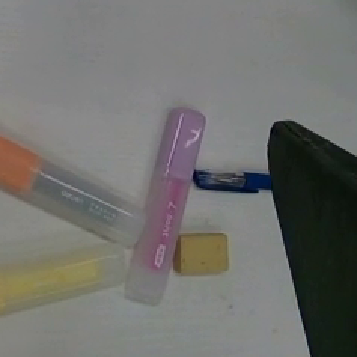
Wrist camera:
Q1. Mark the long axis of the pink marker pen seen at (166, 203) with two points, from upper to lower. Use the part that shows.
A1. (189, 108) and (142, 302)

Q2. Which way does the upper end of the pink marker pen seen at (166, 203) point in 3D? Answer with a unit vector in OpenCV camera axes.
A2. [0.24, -0.96, 0.13]

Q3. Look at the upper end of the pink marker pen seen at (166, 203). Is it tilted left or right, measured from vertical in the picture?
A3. Right.

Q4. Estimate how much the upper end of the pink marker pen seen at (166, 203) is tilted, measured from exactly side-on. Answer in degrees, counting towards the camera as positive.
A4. -5

